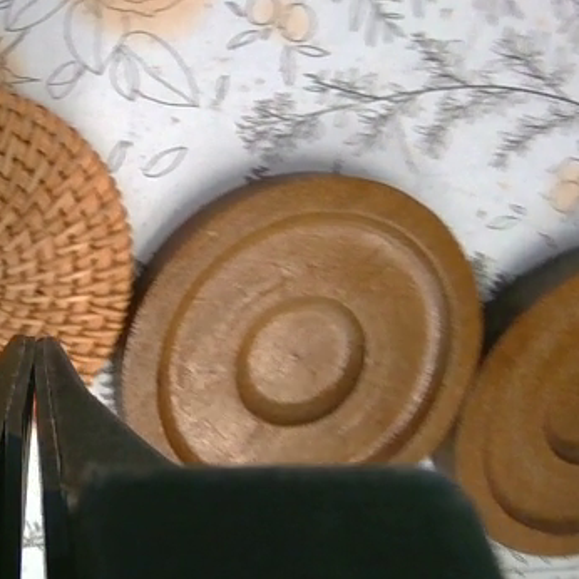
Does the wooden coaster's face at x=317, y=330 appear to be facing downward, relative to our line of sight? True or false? True
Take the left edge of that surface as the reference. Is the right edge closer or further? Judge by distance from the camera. Further
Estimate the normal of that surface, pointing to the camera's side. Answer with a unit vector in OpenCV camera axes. [0.44, 0.29, -0.85]
